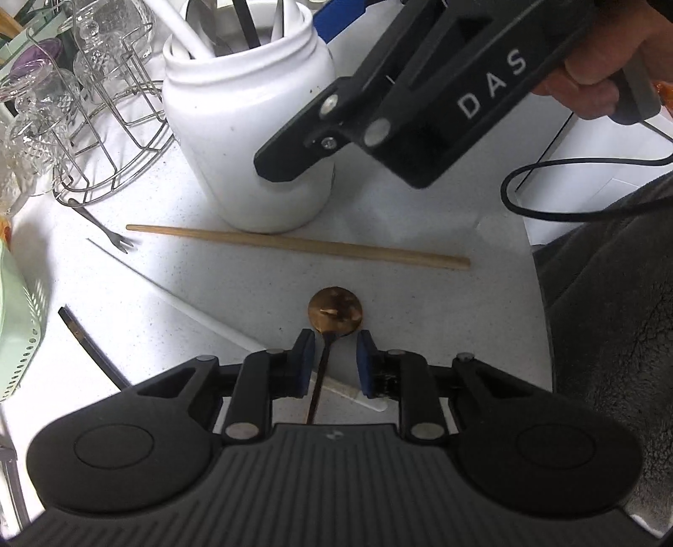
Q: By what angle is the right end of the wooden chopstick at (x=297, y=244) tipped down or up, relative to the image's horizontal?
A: 6° down
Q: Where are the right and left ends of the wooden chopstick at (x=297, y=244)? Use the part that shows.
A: (x=470, y=265) and (x=126, y=227)
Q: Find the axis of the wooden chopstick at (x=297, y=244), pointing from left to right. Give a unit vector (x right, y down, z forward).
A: [0.99, 0.12, -0.04]
